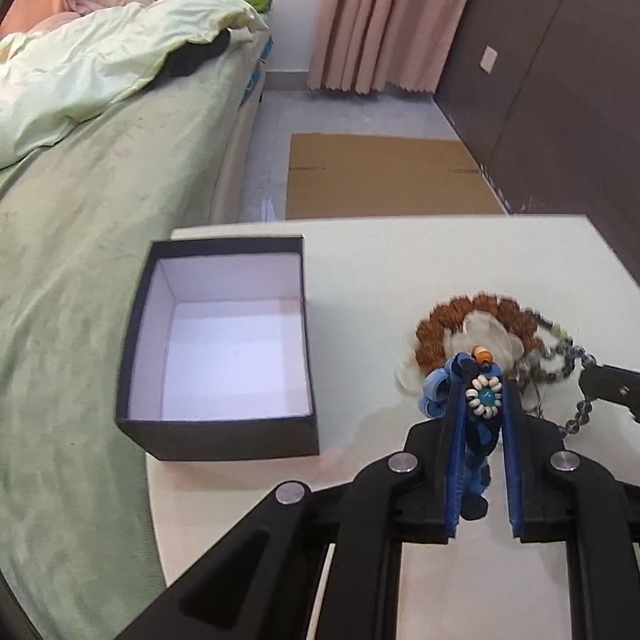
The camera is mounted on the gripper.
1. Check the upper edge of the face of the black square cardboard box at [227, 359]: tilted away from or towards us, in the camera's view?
away
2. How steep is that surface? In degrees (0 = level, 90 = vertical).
1°
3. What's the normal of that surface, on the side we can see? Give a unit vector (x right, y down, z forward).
(-0.01, -0.58, -0.82)
